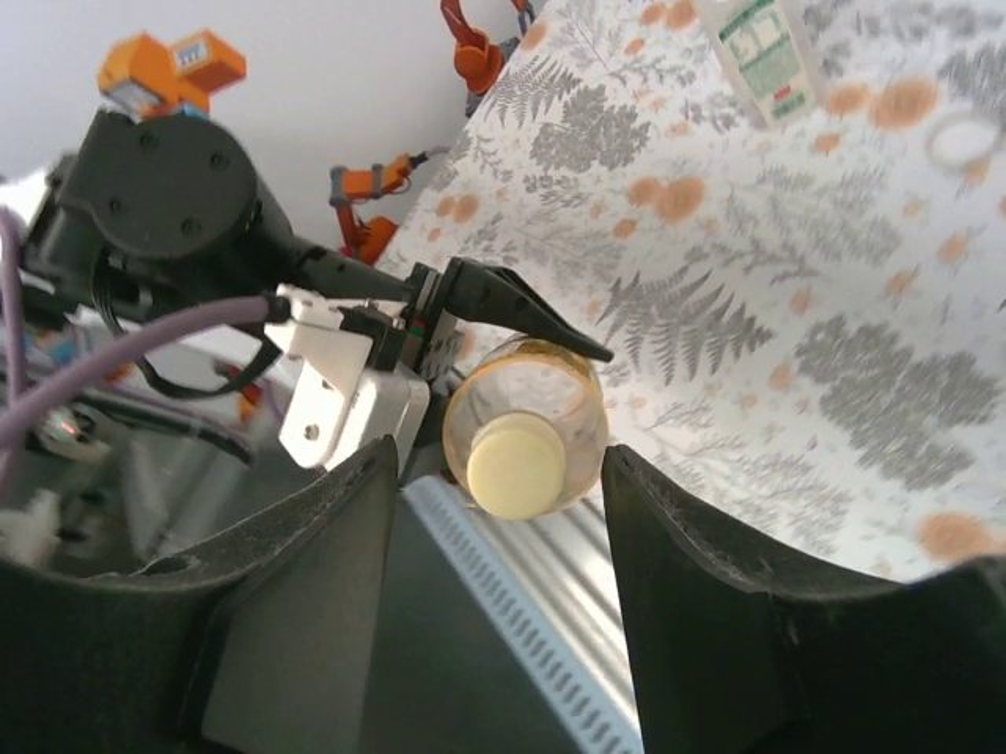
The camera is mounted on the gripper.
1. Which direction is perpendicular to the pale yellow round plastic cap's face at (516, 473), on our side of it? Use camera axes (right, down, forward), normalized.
(-0.12, 0.07, -0.99)
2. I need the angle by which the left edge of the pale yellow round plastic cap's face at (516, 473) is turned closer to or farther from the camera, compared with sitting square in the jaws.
7 degrees farther
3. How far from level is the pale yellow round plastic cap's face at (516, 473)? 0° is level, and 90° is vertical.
40 degrees
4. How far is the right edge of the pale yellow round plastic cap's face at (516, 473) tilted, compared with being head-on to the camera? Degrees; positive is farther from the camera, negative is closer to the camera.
-6
